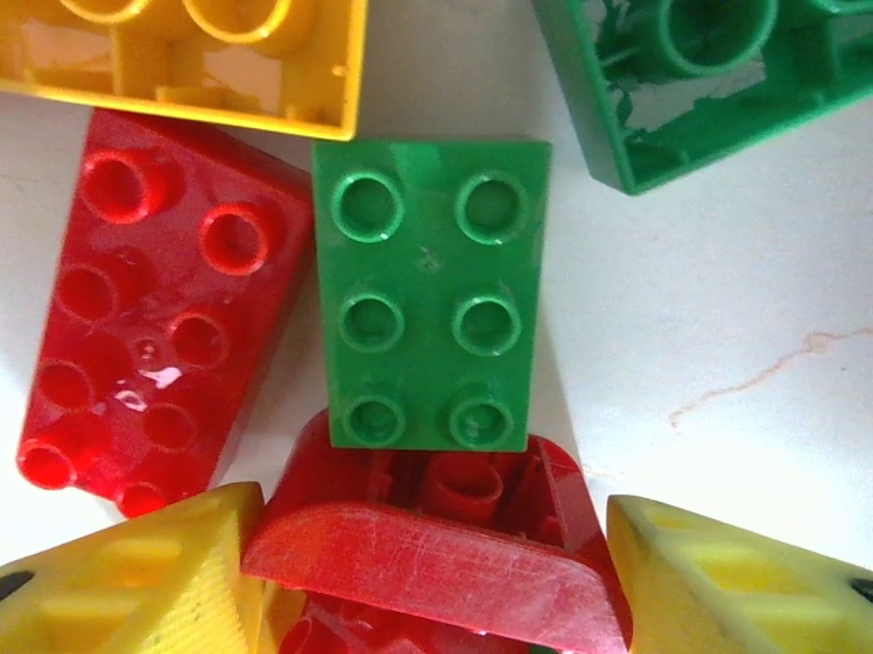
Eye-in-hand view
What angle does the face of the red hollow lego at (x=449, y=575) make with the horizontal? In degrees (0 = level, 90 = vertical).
3°.

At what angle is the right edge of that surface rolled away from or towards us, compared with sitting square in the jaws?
2° towards us.

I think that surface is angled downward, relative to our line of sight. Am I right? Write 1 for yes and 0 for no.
1

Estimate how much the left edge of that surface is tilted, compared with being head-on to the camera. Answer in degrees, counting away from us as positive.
1

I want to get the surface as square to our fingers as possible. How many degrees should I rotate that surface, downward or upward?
Turn it 8° downward.

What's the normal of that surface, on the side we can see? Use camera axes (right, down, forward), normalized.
(-0.04, 0.32, -0.95)

